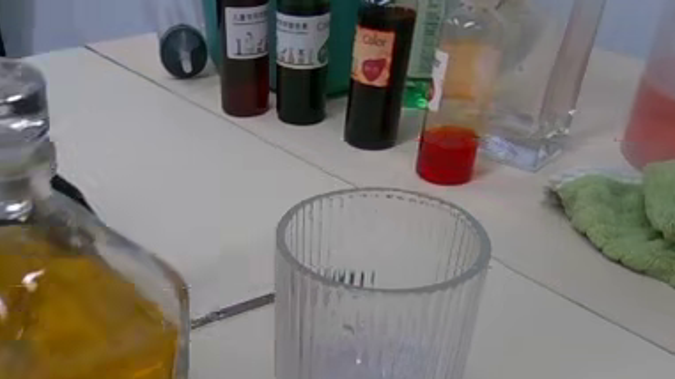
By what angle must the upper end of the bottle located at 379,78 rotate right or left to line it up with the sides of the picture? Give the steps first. Ends: upper 390,1; lower 369,149
Result: turn it left by 8 degrees
